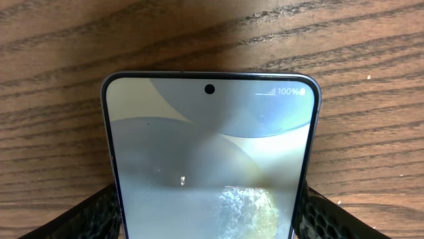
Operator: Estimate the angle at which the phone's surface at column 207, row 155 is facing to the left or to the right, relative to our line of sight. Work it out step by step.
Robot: Normal (right, down, forward): x=-0.02, y=0.30, z=-0.95
Result: Left by 2 degrees
